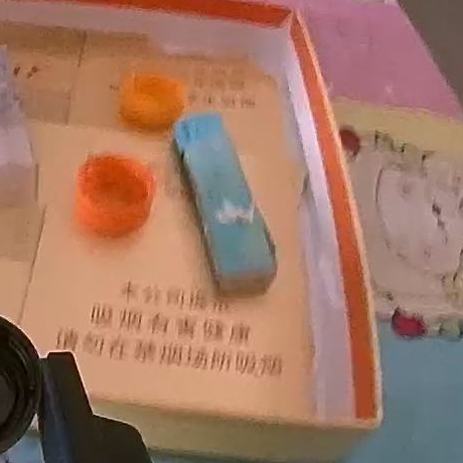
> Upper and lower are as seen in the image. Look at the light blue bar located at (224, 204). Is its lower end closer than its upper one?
Yes
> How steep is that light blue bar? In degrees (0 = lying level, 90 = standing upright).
3°
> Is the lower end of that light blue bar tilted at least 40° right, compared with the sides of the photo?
No
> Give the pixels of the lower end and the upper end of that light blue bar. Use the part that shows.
(251, 297) and (192, 112)
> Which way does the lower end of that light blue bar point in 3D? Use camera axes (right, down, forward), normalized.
[0.25, 0.79, -0.56]
